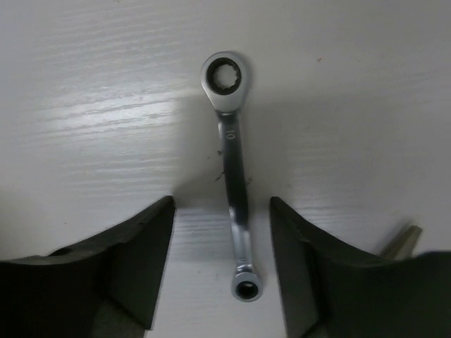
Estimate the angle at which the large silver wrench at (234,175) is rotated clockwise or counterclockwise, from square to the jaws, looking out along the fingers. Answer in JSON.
{"direction": "CCW", "degrees": 7}

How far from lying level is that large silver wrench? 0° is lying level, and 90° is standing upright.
2 deg

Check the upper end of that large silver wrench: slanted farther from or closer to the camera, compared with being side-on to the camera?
closer

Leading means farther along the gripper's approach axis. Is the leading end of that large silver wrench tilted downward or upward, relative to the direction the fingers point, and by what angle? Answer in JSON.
{"direction": "up", "degrees": 60}

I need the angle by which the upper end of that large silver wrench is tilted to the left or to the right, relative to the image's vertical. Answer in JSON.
{"direction": "left", "degrees": 6}

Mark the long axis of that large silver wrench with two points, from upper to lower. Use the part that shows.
(221,52) and (248,301)

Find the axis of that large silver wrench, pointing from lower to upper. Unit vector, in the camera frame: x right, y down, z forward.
x=-0.11, y=-0.93, z=-0.34

